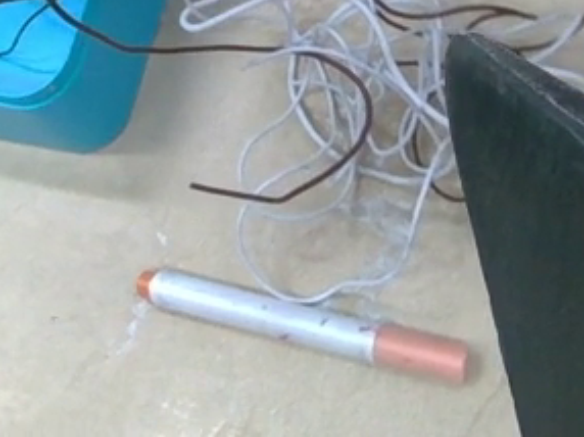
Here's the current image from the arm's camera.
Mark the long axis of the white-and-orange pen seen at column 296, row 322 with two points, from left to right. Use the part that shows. column 136, row 282 and column 466, row 365
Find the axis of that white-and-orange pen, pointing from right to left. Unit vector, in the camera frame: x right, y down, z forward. [-0.94, -0.17, 0.29]
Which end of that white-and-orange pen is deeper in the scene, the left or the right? the left end
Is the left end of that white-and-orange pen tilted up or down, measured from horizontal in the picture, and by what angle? up by 14°
